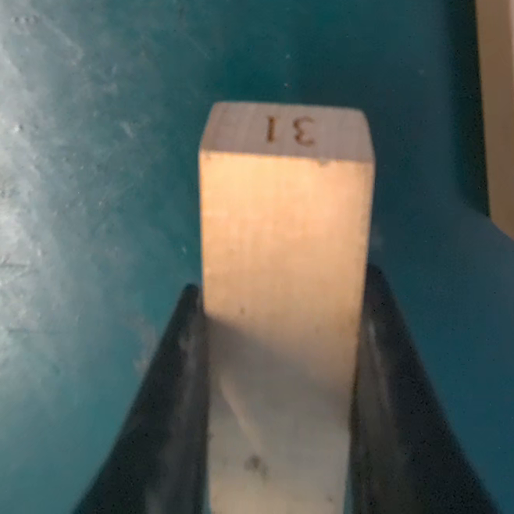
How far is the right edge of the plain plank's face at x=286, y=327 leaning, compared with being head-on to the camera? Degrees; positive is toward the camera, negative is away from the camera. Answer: 2
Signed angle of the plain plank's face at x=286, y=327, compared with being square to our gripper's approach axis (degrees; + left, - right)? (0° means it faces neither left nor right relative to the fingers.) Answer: 5
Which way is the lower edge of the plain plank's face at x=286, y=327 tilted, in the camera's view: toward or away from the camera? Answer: Away.
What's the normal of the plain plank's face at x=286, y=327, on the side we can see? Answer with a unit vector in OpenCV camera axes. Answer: (-0.07, 0.65, -0.76)
